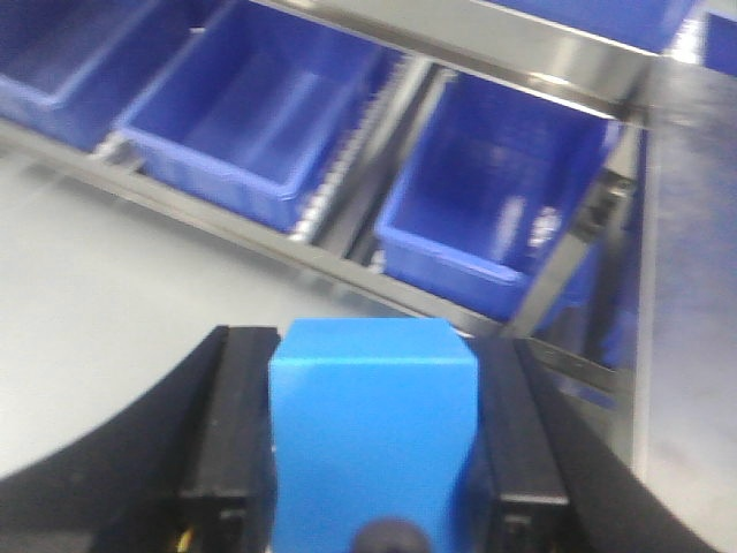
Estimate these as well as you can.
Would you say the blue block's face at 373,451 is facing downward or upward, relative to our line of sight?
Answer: downward
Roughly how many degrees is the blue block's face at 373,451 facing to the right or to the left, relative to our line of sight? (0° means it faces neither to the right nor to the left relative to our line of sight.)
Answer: 3 degrees to the right
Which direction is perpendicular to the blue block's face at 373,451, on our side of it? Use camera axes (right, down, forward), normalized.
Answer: (0.03, 0.27, -0.96)
